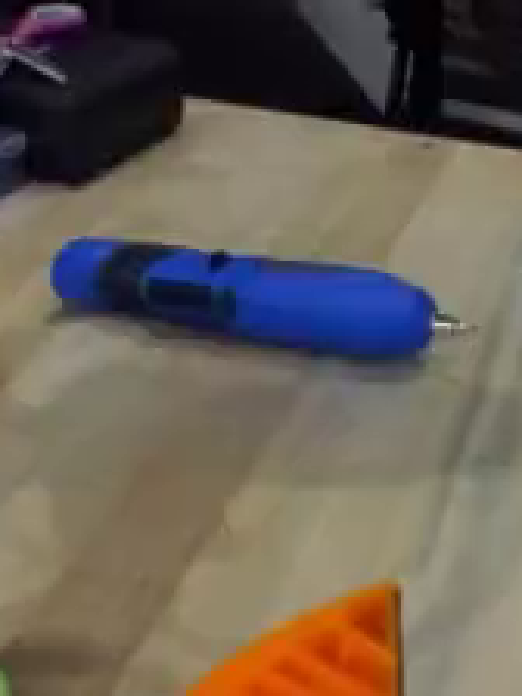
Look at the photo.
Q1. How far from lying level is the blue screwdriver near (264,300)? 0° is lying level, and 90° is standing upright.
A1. 1°

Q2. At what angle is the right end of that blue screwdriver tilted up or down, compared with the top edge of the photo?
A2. 9° down

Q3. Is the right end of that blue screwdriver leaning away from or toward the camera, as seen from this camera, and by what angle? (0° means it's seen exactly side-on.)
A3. 16° toward

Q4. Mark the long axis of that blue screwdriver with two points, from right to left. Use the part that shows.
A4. (463,331) and (53,268)

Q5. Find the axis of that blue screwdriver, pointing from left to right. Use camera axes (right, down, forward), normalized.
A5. [0.95, 0.14, -0.27]

